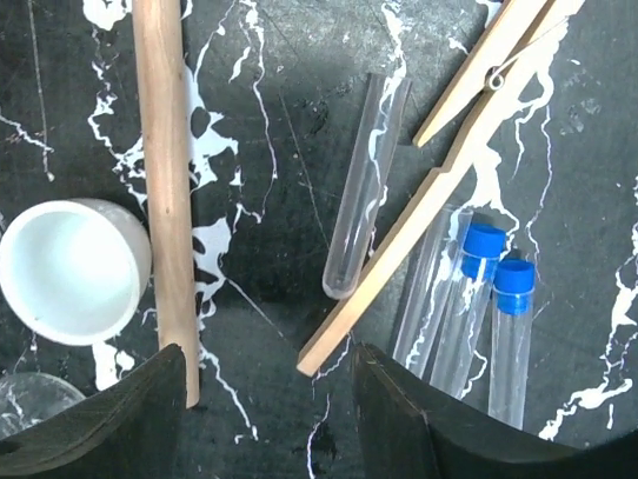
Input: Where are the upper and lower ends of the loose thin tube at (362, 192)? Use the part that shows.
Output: (392, 75) and (335, 299)
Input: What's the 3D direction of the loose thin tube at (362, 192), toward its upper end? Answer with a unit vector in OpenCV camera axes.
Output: [0.22, -0.94, -0.26]
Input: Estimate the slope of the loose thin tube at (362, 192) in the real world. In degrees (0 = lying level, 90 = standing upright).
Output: 1°
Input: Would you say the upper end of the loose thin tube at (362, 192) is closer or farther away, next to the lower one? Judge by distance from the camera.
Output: closer
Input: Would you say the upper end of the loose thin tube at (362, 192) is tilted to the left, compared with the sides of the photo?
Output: no
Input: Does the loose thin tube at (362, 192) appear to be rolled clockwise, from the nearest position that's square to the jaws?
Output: yes
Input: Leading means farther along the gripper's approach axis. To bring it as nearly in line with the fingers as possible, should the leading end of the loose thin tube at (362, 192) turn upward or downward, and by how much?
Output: turn it down by 62°
